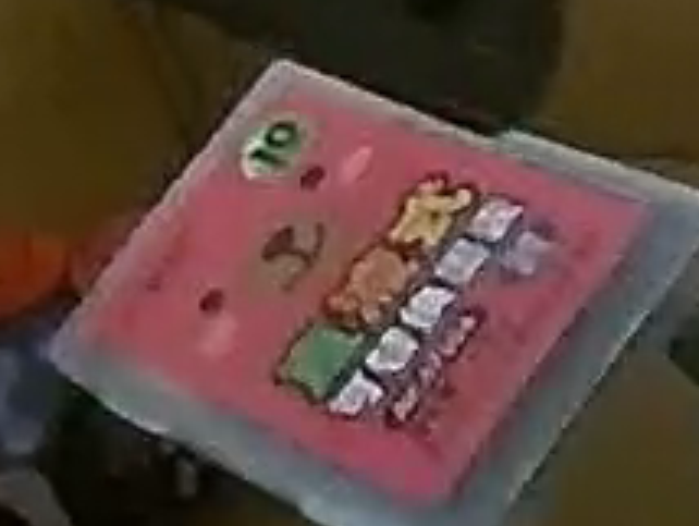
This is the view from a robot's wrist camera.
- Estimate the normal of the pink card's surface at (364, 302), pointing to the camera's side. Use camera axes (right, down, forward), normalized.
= [-0.42, -0.51, -0.75]
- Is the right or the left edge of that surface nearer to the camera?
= Right
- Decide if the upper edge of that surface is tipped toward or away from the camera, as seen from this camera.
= Away
